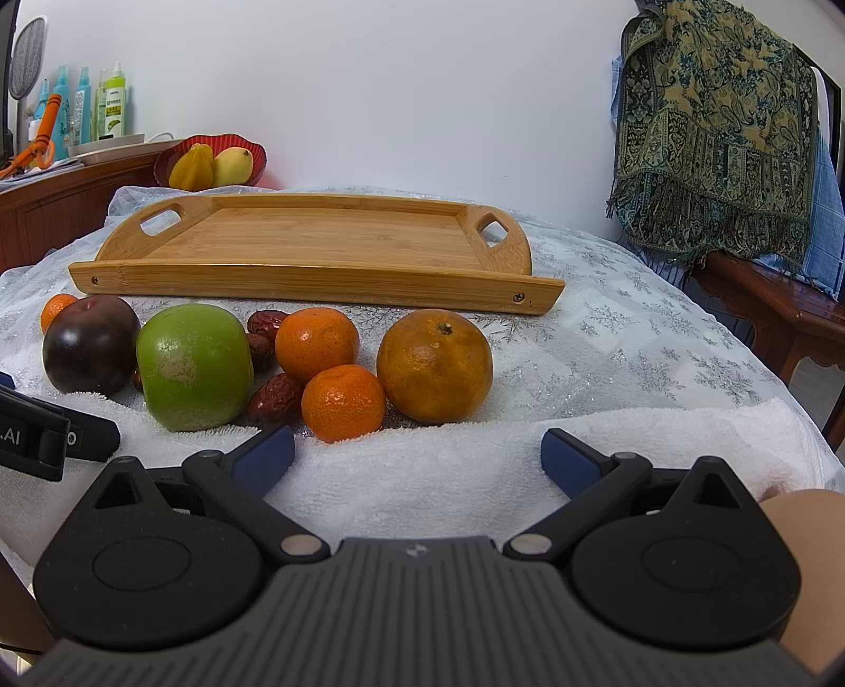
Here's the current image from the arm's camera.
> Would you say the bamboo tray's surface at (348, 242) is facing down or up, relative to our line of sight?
Up
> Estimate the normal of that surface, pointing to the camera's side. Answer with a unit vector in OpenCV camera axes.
[0.08, -0.86, -0.50]
